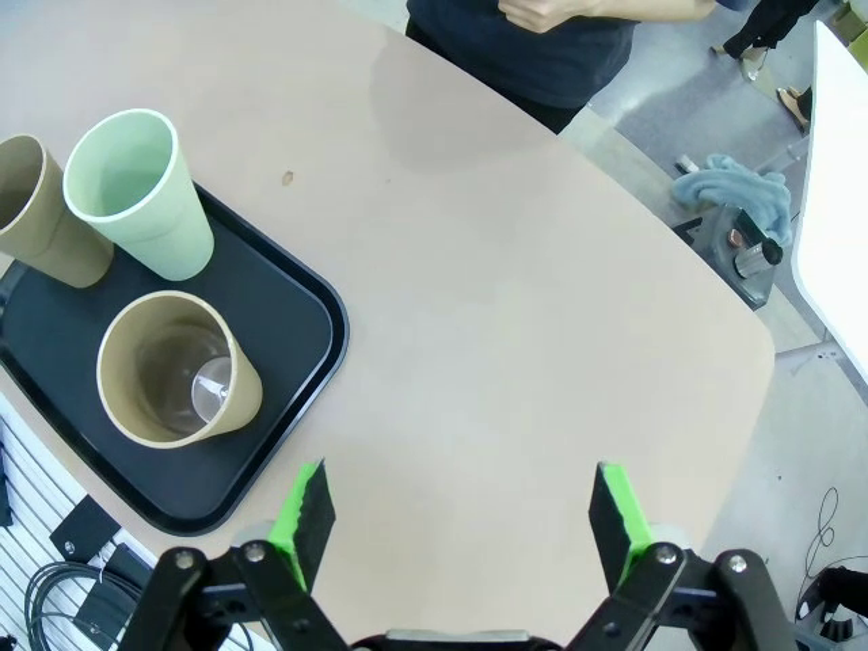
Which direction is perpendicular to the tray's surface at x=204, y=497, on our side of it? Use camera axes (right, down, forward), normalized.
x=0.19, y=-0.21, z=-0.96

